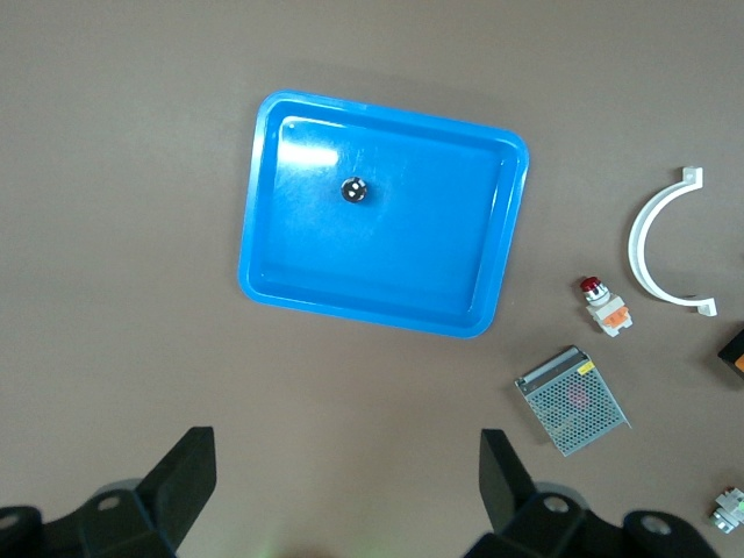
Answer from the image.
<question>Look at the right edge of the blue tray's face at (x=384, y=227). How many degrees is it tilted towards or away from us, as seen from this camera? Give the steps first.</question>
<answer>Normal (right, down, forward): (0.00, 0.18, -0.98)
Result: away from us by 1°</answer>
